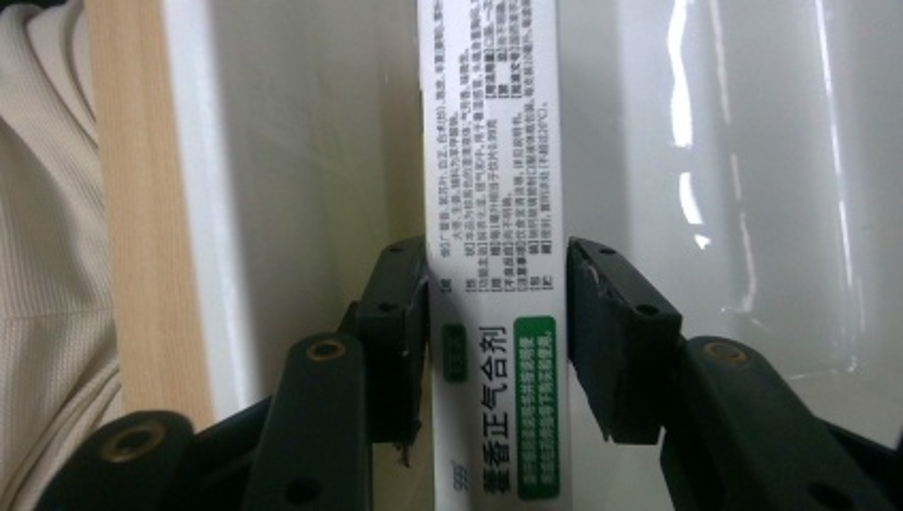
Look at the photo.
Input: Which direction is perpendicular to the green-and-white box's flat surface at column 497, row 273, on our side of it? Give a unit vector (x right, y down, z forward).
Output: x=-0.09, y=0.04, z=-1.00
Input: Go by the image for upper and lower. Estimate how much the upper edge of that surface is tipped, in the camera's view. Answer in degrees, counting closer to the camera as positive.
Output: 5
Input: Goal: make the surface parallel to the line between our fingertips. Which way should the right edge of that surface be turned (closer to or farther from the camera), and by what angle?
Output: turn it 6° farther from the camera
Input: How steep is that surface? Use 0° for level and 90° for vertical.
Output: 3°
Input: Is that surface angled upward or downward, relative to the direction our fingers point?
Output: up
